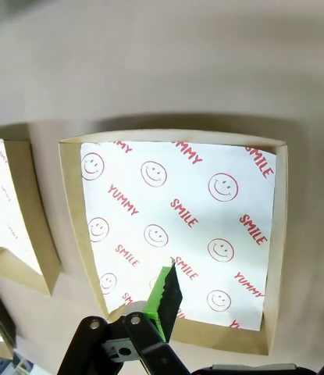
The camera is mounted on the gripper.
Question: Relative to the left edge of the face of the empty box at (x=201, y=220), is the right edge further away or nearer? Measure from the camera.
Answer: nearer

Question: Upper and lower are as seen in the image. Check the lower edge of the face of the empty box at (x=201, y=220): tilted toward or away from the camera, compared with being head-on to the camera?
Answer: away from the camera

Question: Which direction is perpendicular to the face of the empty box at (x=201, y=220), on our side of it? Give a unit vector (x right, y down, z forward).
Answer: [-0.43, 0.35, -0.83]

